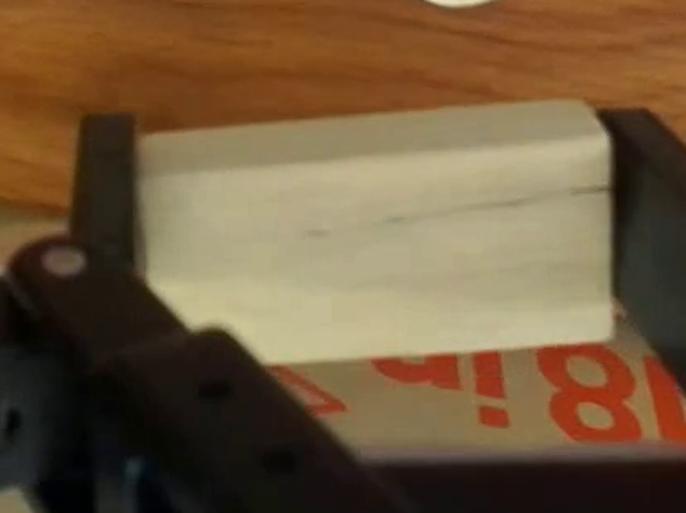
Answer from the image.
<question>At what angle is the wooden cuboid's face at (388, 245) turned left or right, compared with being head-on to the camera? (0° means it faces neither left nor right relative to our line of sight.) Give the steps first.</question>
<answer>Normal (right, down, forward): [0.12, 0.43, -0.89]
Result: right by 10 degrees</answer>
